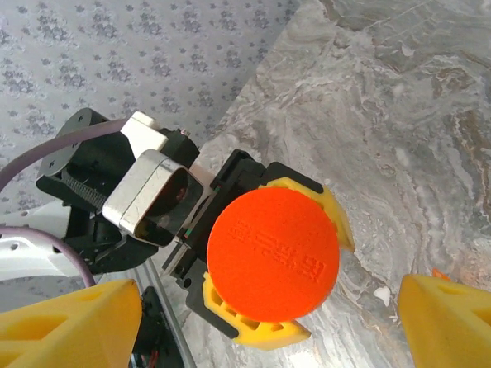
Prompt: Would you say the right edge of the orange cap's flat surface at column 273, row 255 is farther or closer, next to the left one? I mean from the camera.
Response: Closer.

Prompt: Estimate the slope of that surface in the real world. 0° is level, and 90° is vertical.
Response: 33 degrees.

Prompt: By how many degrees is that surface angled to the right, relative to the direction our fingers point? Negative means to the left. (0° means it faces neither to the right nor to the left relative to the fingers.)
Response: -12

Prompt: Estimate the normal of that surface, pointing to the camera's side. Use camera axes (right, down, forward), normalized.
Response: (-0.22, -0.21, -0.95)

